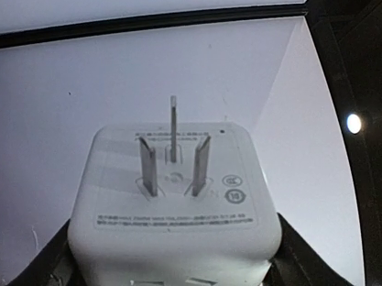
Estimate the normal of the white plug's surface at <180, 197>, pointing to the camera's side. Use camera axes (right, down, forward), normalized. x=0.06, y=-0.72, z=-0.69
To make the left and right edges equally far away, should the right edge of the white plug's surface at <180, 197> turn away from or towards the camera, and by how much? Turn it 3° towards the camera
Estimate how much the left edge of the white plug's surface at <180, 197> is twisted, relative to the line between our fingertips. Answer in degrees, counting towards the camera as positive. 3
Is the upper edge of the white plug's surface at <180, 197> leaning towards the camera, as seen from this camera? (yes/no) No
